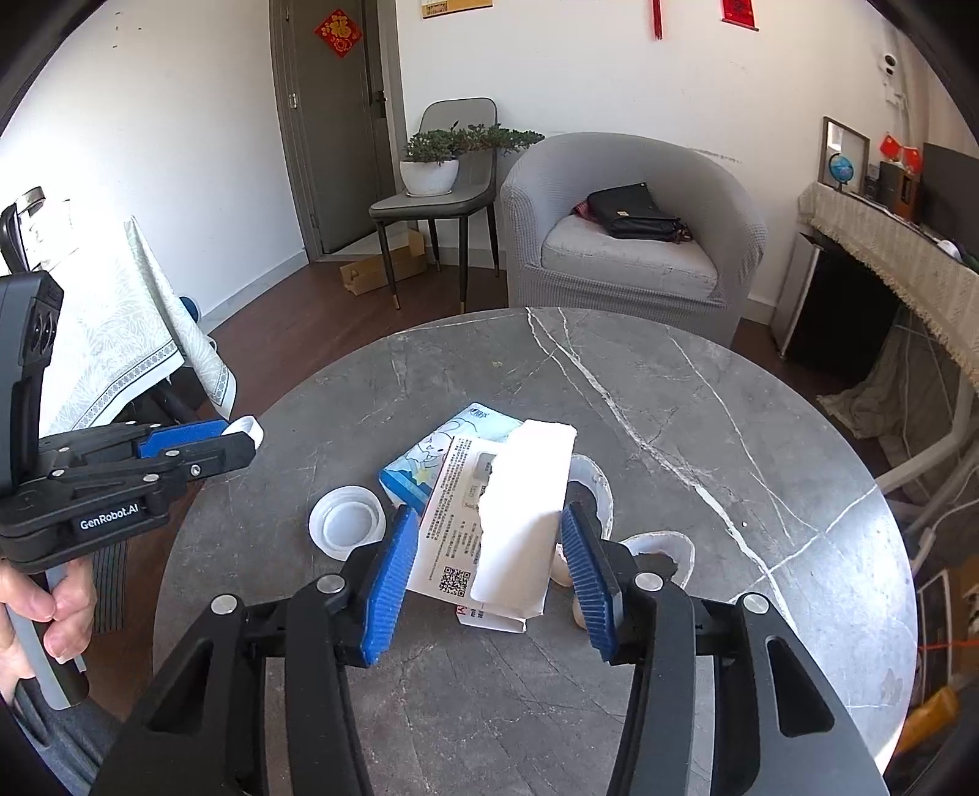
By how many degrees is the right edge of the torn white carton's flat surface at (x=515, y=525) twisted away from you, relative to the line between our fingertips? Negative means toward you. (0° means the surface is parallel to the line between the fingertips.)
-1
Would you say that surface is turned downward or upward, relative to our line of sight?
upward
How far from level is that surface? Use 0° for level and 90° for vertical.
6°
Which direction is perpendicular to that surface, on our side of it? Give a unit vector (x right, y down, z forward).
[-0.01, -0.68, -0.73]
